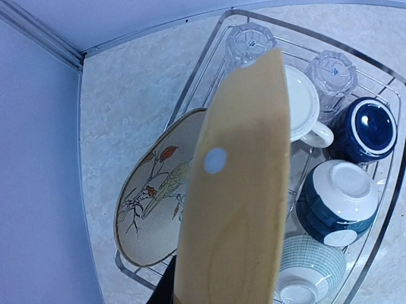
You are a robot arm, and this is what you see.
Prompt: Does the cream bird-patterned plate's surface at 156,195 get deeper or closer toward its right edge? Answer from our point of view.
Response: Deeper.

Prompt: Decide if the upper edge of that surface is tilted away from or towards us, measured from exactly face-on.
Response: Towards us.

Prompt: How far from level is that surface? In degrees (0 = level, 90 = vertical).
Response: 78 deg.

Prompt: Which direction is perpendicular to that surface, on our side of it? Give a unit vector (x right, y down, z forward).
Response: (0.84, 0.33, -0.44)

